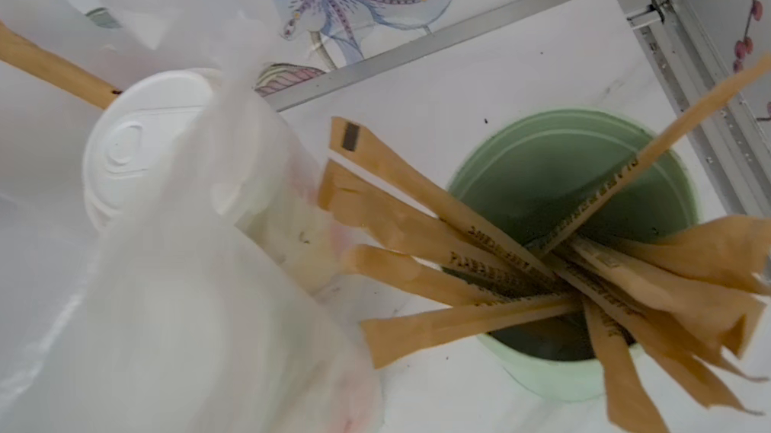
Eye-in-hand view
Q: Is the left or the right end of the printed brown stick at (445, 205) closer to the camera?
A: Left
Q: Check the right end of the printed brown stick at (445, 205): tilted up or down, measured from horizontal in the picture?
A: Down
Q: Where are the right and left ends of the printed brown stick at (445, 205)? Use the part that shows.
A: (557, 284) and (329, 124)
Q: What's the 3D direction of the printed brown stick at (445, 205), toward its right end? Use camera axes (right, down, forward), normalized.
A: (0.72, 0.41, 0.57)
